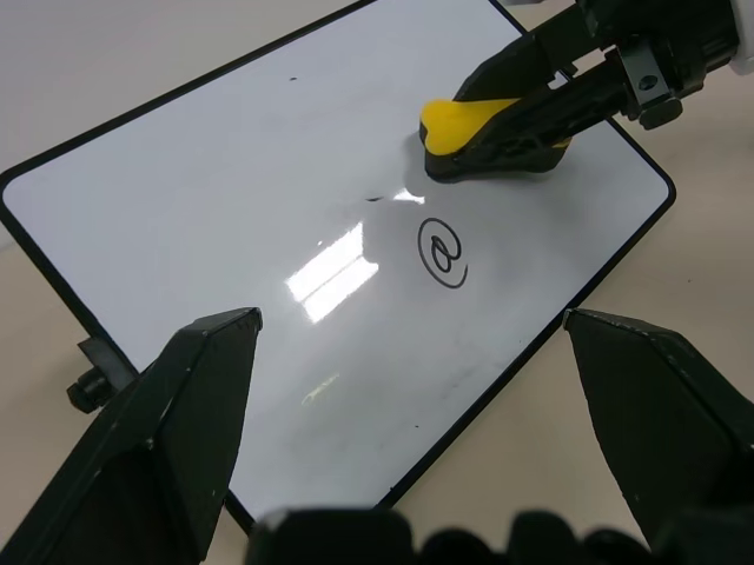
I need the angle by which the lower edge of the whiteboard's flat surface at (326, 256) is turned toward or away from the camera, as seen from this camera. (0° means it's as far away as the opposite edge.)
23° toward.
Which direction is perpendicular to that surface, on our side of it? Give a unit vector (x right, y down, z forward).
[0.22, -0.34, -0.91]
